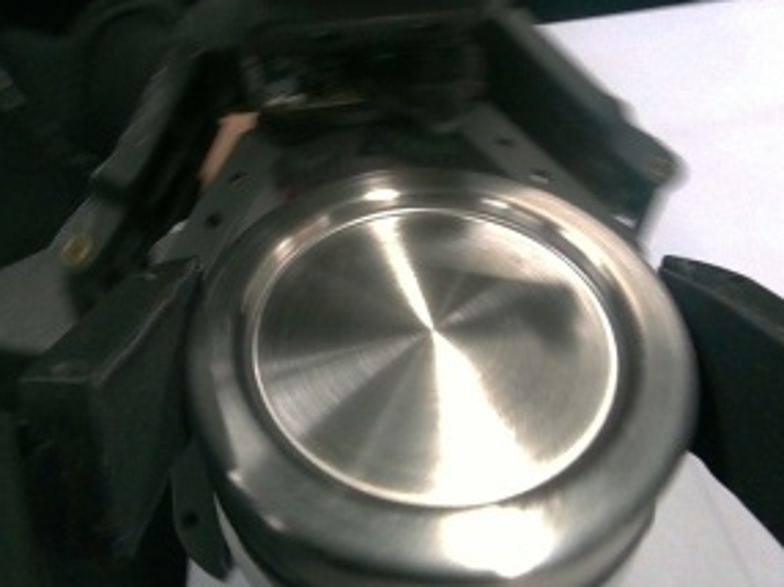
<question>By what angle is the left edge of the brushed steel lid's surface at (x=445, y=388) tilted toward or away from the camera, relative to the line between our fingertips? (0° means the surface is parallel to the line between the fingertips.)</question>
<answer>0 degrees</answer>
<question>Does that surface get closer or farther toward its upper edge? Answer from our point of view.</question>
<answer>Farther</answer>
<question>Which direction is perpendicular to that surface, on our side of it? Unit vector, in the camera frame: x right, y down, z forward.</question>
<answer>[0.04, -0.48, -0.88]</answer>
